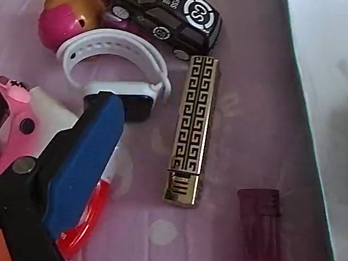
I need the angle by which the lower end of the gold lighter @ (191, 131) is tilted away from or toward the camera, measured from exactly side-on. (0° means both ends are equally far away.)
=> 15 degrees toward the camera.
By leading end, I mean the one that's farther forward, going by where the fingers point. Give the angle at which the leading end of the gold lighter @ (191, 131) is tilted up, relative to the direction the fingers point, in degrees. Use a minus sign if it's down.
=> 37
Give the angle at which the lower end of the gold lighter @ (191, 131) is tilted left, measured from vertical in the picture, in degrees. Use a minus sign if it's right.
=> 9
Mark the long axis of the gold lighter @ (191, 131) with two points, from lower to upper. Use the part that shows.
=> (180, 206) and (204, 55)
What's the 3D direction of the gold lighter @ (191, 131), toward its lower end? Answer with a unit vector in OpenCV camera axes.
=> [-0.18, 0.95, -0.25]
